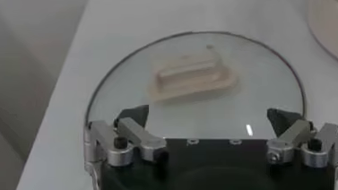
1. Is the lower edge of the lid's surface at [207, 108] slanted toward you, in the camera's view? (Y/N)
Y
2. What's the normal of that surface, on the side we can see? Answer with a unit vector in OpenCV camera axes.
[-0.17, -0.67, -0.73]
